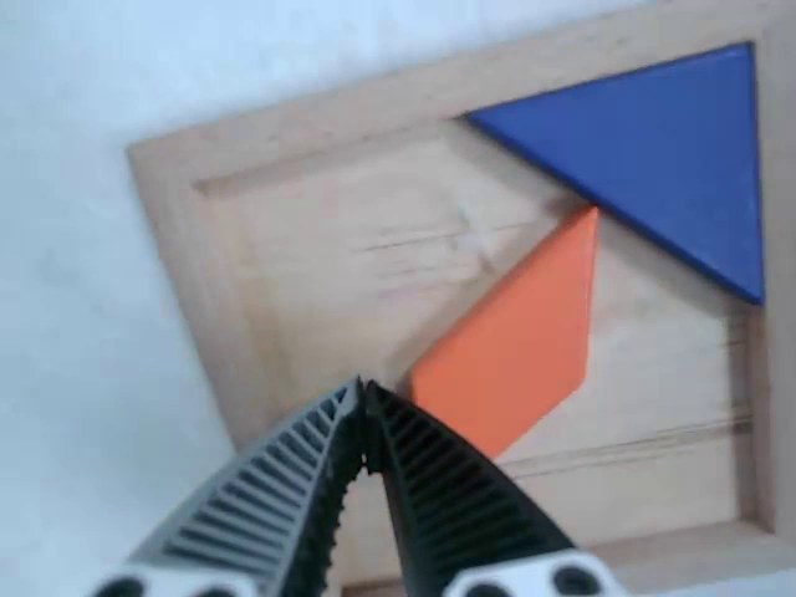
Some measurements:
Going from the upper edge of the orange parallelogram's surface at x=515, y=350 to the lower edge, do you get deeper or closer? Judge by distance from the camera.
Deeper.
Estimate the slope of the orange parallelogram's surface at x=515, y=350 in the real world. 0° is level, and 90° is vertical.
5°.
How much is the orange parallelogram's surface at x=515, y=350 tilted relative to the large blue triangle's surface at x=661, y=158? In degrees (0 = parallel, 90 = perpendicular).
3°.
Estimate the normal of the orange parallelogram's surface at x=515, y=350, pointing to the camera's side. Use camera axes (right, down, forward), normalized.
x=0.03, y=0.30, z=-0.95
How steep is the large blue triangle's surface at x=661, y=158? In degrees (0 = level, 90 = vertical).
2°.
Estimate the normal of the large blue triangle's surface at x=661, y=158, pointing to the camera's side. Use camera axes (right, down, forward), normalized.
x=-0.01, y=0.27, z=-0.96
